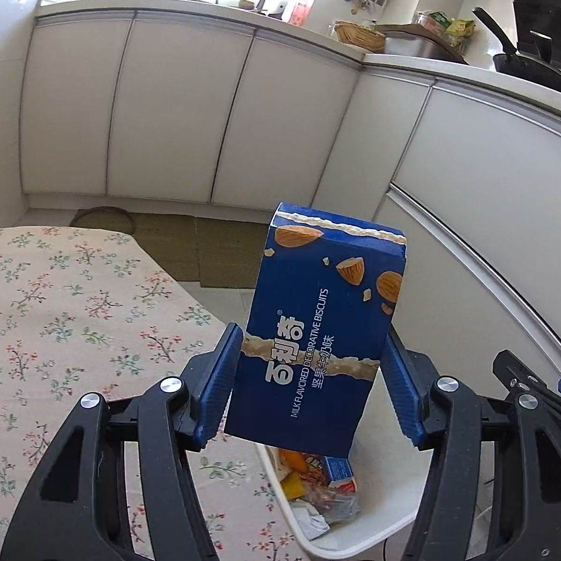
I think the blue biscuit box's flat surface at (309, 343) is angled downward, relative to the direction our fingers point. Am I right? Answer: no
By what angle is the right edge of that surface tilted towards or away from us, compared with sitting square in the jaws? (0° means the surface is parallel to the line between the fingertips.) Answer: towards us by 1°
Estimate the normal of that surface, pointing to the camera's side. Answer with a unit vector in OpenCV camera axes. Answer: x=-0.11, y=0.04, z=-0.99
